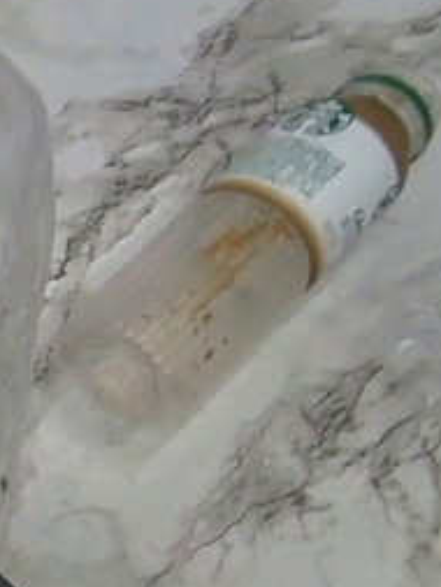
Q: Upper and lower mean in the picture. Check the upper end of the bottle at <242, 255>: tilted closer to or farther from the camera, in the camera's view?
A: Farther from the camera
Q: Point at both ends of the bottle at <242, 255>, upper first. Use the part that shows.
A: <412, 69> and <100, 411>
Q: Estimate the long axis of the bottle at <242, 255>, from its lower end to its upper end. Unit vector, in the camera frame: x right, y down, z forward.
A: (0.56, -0.66, 0.50)
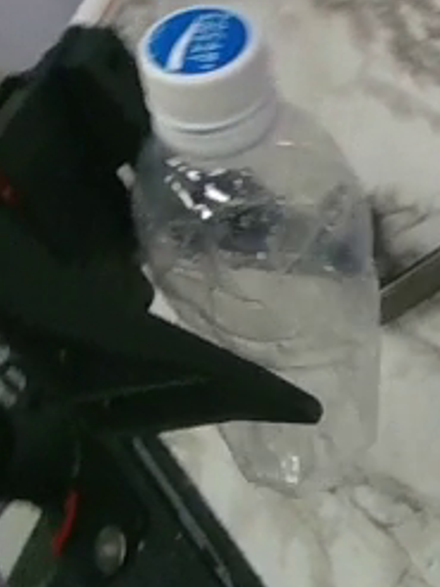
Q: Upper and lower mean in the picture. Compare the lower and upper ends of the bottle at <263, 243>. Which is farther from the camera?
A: The lower end
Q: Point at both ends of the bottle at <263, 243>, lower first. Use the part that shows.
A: <363, 473> and <164, 16>
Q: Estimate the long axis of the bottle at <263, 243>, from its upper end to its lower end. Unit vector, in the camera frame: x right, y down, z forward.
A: (0.33, 0.64, 0.70)
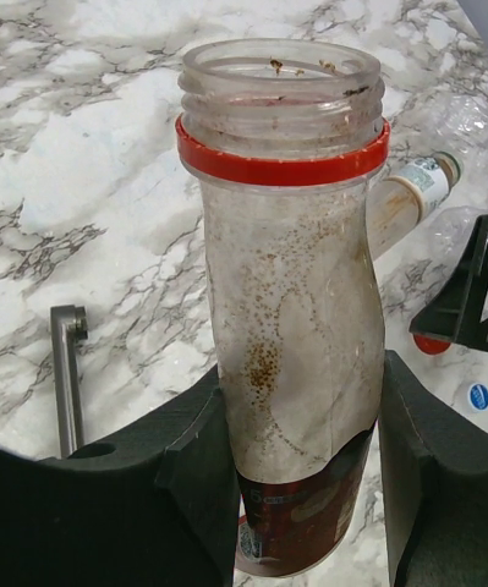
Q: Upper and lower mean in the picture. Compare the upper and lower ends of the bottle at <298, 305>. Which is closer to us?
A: The upper end
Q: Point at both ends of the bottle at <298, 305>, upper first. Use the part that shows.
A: <290, 39> and <307, 573>
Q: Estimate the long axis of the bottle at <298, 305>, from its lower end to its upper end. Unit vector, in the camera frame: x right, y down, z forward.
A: (-0.08, -0.88, -0.46)
